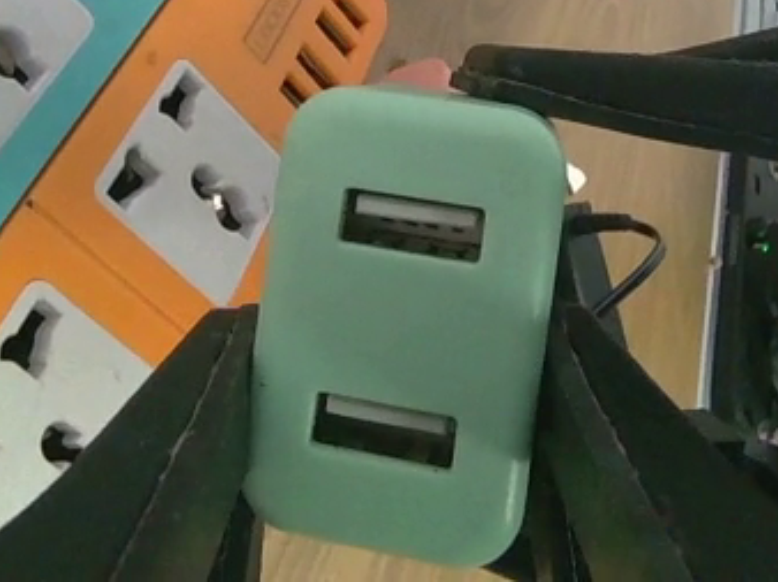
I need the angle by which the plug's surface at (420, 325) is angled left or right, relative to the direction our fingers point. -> 5° left.
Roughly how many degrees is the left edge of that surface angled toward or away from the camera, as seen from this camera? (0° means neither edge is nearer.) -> 3° away.
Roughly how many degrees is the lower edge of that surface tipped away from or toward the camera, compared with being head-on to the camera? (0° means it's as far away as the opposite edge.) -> 11° away.
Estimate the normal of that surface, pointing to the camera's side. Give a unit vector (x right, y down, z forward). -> x=-0.08, y=0.16, z=-0.98
